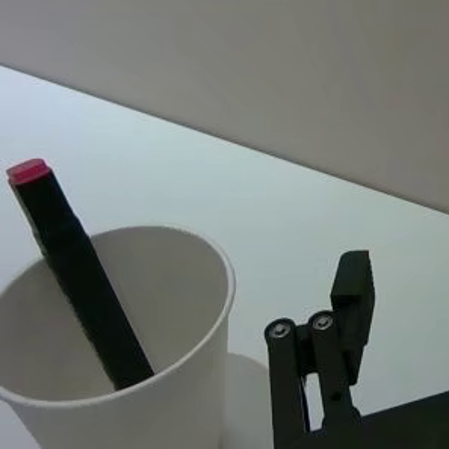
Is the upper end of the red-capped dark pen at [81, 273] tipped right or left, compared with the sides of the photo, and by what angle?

27° left

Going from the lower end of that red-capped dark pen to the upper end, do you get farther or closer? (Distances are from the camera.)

closer

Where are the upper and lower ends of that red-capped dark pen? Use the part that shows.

[24, 162] and [137, 384]

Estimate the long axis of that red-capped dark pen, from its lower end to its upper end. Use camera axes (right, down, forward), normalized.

(-0.36, -0.85, -0.37)

